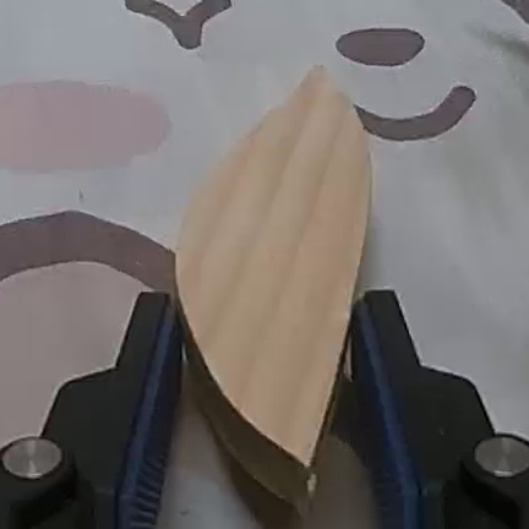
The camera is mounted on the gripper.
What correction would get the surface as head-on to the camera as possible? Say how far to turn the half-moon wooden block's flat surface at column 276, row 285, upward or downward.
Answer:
turn it downward by 29 degrees
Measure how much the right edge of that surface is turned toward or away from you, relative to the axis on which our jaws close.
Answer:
away from me by 4 degrees
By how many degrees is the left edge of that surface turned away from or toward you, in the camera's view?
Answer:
toward me by 6 degrees
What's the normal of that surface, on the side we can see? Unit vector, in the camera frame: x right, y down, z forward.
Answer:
(0.09, -0.50, -0.86)
